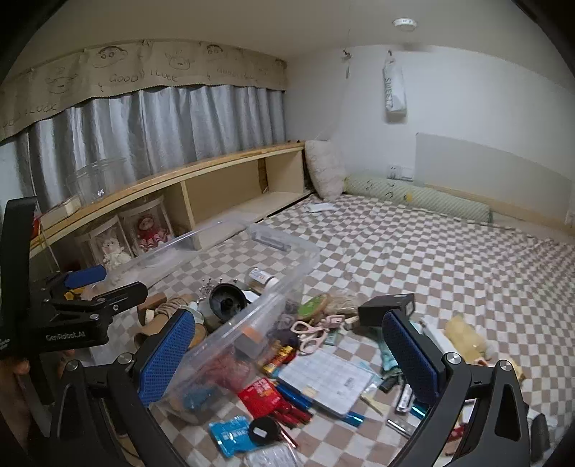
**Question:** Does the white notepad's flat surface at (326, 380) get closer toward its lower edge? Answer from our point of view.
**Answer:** yes

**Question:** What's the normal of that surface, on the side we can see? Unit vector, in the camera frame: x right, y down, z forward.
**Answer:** x=-0.11, y=-0.93, z=-0.36

